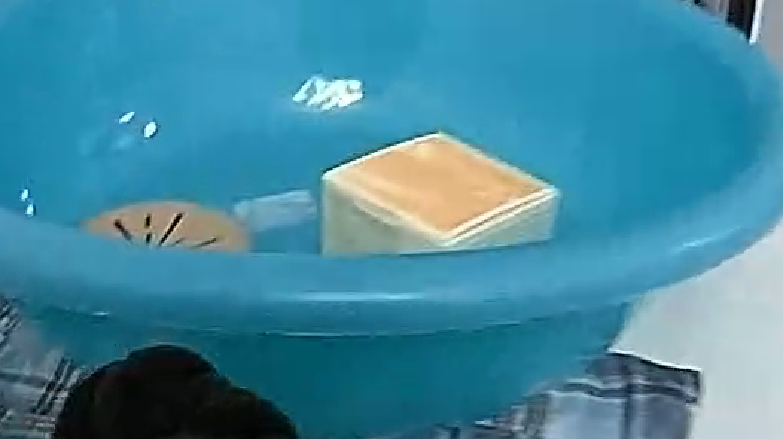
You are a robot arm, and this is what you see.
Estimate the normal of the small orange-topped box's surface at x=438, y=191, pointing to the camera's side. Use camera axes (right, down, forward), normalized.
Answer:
(0.05, -0.87, -0.50)
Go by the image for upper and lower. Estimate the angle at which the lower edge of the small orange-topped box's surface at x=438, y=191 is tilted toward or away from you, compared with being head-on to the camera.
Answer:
62° toward.
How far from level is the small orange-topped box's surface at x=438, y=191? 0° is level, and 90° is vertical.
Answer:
1°.
